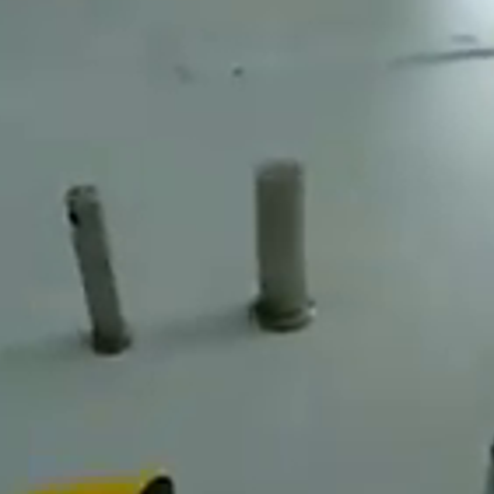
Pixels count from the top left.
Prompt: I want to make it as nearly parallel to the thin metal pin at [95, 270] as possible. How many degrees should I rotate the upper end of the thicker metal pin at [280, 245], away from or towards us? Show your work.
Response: Ends: upper [278, 159]; lower [284, 330]
Axis, lower to upper (right, down, forward): [-0.04, -0.85, -0.53]
Other ends: upper [80, 185]; lower [114, 353]
Other axis, lower to upper: [-0.06, -0.85, -0.53]
Result: 0°

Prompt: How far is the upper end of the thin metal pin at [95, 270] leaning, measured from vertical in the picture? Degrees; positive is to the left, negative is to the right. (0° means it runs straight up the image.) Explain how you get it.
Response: Ends: upper [80, 185]; lower [114, 353]
Result: 11

